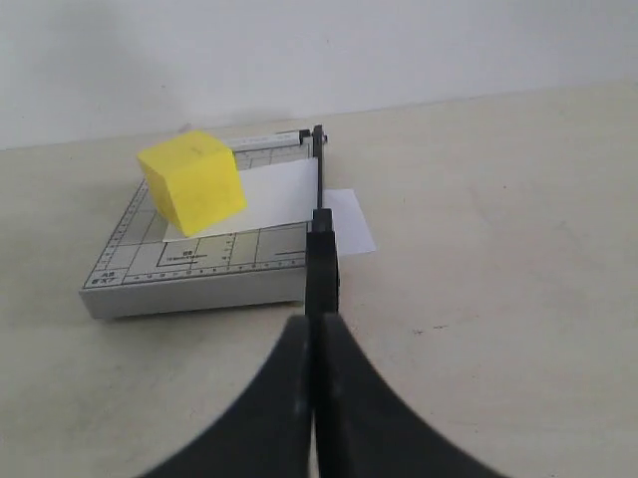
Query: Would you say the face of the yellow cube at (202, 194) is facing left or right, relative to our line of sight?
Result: right
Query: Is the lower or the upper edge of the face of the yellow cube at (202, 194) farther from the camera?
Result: the lower edge
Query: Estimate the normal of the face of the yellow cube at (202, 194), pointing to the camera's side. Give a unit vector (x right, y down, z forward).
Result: (0.62, 0.40, -0.67)
